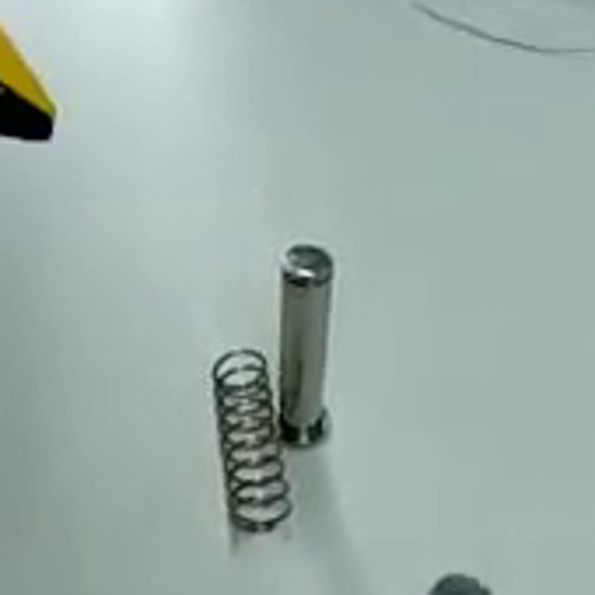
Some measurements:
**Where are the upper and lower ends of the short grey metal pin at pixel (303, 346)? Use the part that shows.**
(307, 246) and (299, 446)

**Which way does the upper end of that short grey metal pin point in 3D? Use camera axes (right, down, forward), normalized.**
(0.02, -0.75, -0.66)

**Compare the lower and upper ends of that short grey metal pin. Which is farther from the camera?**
the lower end

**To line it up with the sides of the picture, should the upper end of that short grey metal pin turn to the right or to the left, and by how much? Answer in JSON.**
{"turn": "left", "degrees": 2}

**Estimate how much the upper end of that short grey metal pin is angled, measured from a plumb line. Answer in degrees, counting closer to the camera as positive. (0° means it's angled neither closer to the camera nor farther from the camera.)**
1

